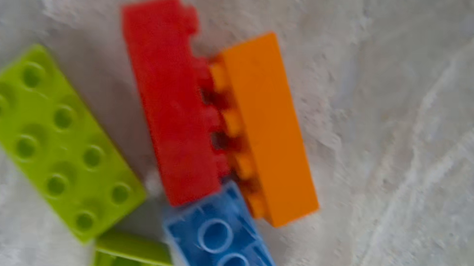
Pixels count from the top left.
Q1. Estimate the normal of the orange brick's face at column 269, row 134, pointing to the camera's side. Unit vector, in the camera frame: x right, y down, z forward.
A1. [0.34, 0.10, -0.94]

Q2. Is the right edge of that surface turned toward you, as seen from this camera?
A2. no

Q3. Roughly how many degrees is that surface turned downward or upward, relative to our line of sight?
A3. 7° downward

